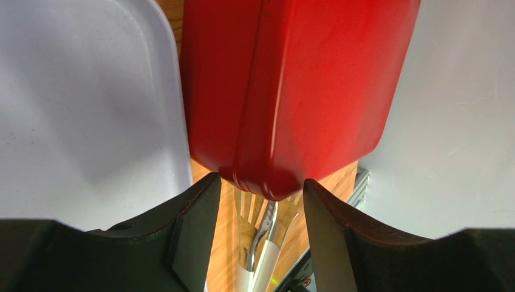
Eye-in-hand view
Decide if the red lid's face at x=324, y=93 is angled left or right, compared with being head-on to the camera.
Right.
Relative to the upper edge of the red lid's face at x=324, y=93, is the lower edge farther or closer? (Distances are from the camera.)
Farther.
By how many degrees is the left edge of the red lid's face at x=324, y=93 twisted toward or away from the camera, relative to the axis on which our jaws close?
Toward the camera by 49 degrees.
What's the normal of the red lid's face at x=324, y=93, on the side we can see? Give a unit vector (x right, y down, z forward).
x=0.73, y=0.29, z=-0.62
